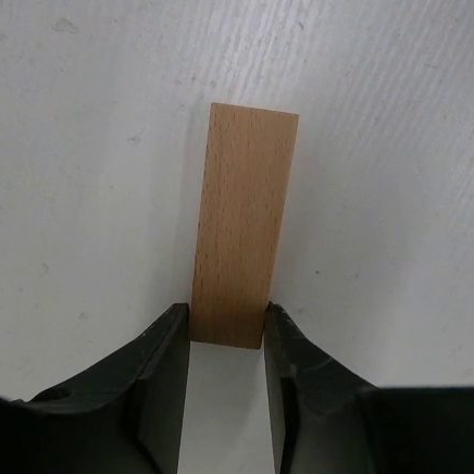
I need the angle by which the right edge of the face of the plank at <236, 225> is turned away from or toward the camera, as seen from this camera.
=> Toward the camera by 4°.
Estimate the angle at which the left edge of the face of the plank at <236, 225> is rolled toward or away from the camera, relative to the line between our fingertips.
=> Away from the camera by 3°.
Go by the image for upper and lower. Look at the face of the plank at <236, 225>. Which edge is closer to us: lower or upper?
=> The upper edge.
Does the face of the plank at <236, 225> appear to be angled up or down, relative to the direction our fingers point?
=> Up.
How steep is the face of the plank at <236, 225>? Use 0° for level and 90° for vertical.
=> 2°.
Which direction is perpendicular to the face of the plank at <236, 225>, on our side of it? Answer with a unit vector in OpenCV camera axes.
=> [-0.06, 0.23, -0.97]
